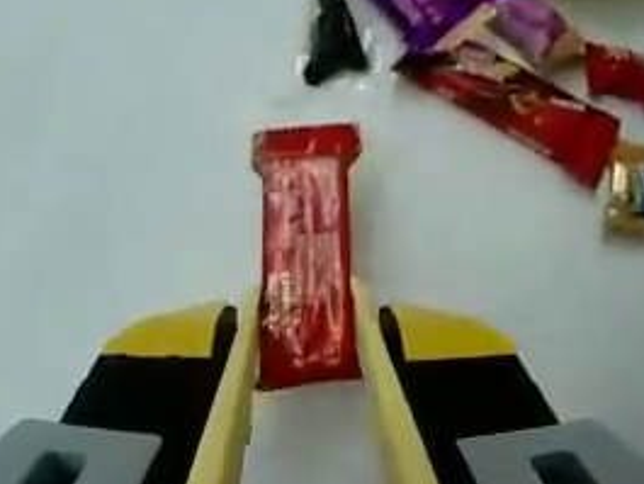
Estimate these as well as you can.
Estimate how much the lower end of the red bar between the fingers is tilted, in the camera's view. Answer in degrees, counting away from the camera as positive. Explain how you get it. Ends: lower [307, 391]; upper [305, 125]
Axis, upper to lower (right, down, forward): [0.02, 0.91, -0.42]
Result: -25
